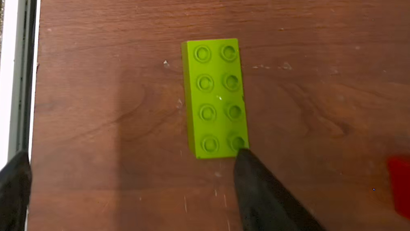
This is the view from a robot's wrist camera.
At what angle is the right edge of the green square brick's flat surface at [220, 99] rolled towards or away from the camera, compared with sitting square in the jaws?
towards the camera by 1°
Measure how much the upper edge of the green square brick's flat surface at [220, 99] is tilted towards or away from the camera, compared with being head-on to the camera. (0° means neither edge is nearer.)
towards the camera by 8°
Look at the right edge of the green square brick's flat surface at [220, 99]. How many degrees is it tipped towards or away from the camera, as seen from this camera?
away from the camera by 16°
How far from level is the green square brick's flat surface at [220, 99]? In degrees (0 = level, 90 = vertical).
3°
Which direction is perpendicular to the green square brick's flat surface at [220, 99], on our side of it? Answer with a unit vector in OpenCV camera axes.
(0.22, 0.19, -0.96)
